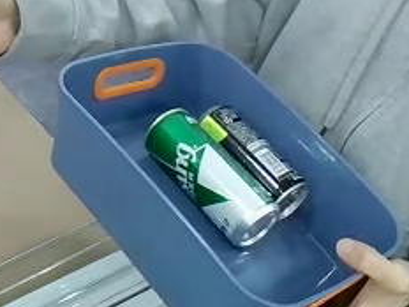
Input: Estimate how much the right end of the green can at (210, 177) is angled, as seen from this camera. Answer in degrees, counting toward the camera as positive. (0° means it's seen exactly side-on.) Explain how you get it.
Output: Ends: right (265, 234); left (153, 122)
Axis, left to right (right, down, forward): (0.65, 0.64, -0.40)
Result: 22
